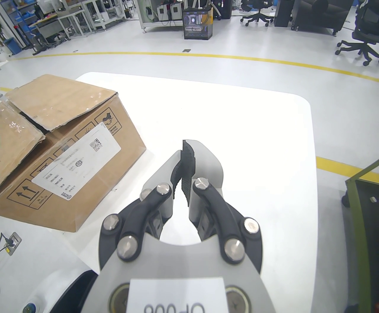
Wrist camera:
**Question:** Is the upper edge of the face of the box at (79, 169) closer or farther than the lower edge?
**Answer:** Closer

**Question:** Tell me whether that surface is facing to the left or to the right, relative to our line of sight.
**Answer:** To the right

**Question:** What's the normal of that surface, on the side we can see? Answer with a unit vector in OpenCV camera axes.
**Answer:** x=0.85, y=0.37, z=-0.36

